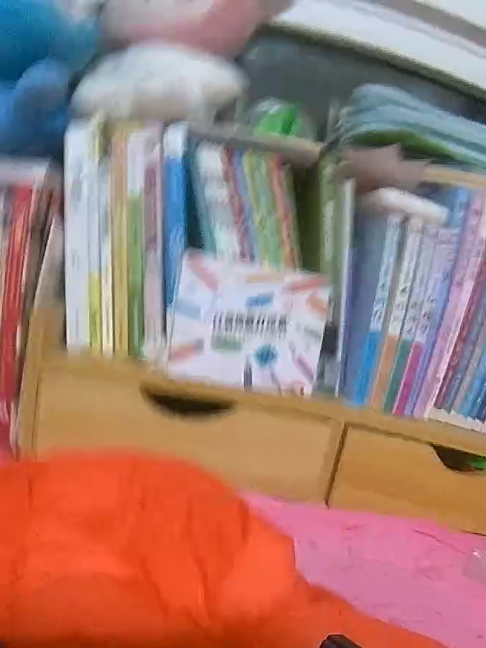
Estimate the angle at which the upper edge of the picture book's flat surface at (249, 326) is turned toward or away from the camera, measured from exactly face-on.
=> toward the camera by 4 deg
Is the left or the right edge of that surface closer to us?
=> the left edge
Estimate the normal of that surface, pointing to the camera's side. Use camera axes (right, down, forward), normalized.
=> (0.17, 0.06, -0.98)
